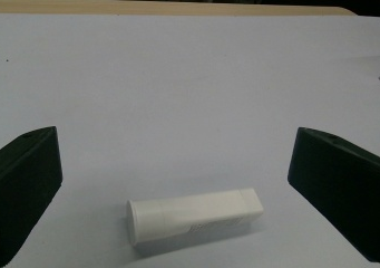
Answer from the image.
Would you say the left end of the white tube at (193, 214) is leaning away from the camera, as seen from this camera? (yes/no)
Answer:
No.
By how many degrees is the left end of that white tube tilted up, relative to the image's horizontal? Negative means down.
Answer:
-9
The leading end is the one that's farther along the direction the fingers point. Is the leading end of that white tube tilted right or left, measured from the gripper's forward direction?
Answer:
Right.
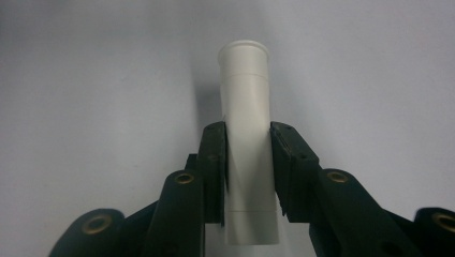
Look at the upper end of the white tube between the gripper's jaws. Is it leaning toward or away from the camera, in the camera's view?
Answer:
Away from the camera.
